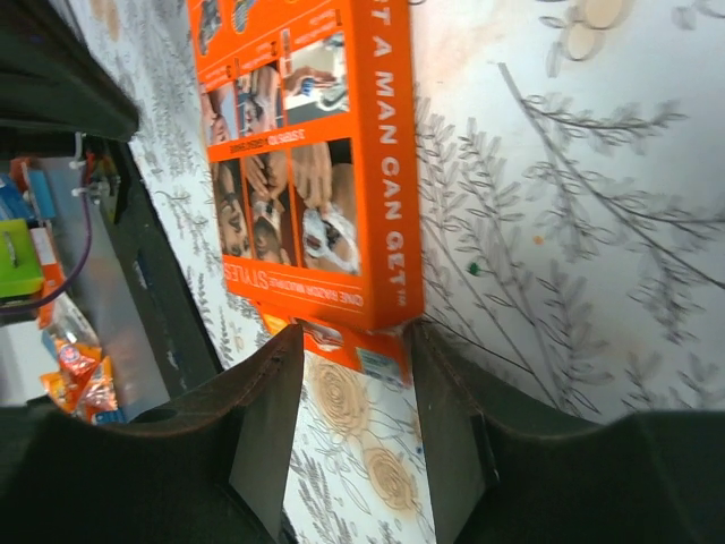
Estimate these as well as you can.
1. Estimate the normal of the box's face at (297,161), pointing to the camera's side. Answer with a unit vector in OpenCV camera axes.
[-0.73, 0.20, -0.66]
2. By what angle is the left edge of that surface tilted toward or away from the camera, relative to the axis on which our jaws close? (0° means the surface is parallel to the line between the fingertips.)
away by 46 deg
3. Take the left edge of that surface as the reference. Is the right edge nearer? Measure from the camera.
yes
